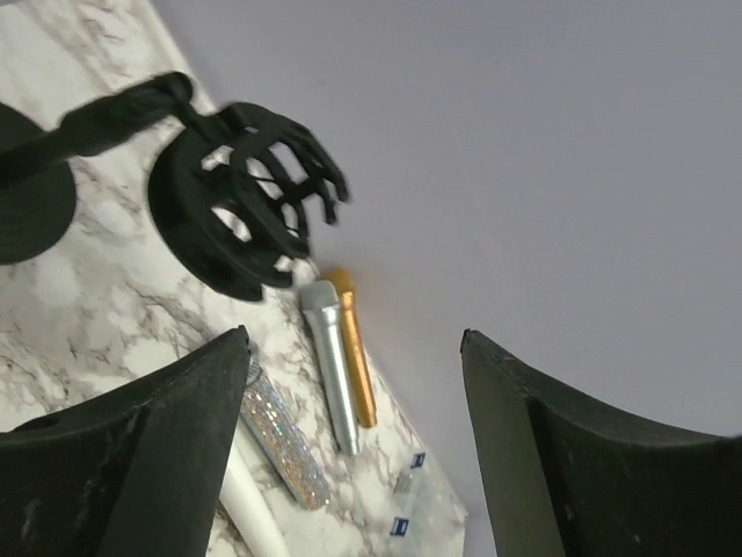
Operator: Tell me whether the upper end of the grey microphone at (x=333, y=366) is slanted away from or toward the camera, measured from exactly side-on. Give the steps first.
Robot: Ends: upper (x=315, y=281); lower (x=352, y=455)
Axis, lower to upper (right, down, forward): (-0.18, -0.97, -0.17)
Result: Toward
